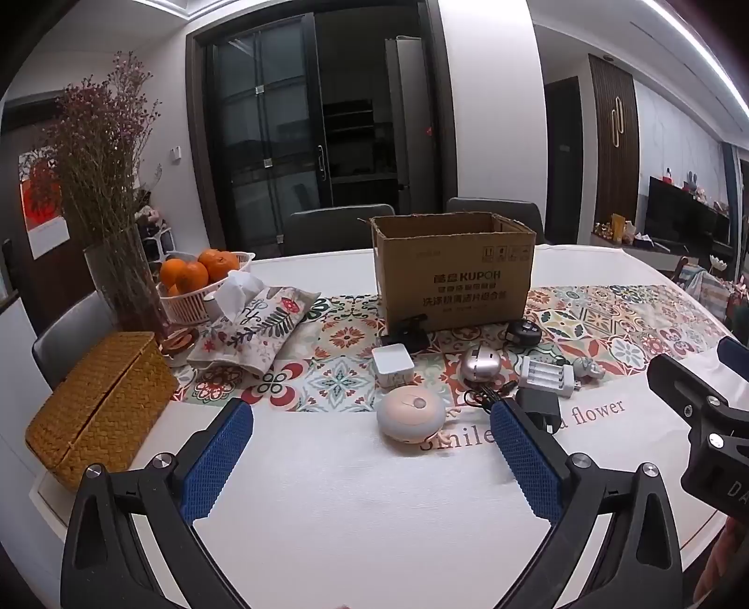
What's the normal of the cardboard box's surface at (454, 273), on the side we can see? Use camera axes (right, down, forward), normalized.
(0.08, 0.48, -0.87)
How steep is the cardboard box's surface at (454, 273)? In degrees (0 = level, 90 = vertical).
89 degrees
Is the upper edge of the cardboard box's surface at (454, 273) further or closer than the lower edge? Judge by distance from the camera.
Closer
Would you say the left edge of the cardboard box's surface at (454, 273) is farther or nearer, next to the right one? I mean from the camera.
Nearer
